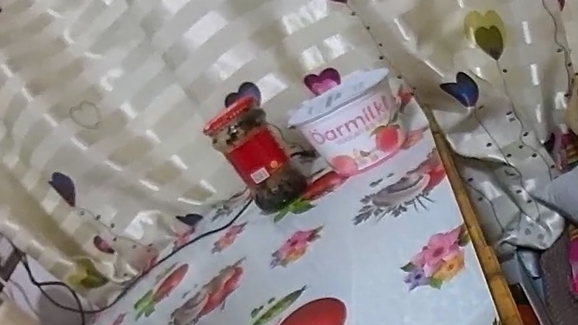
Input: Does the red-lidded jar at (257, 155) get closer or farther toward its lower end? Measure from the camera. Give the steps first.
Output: Ends: lower (289, 202); upper (225, 108)
Axis, upper to lower (right, down, forward): x=0.53, y=0.81, z=0.25
Result: farther
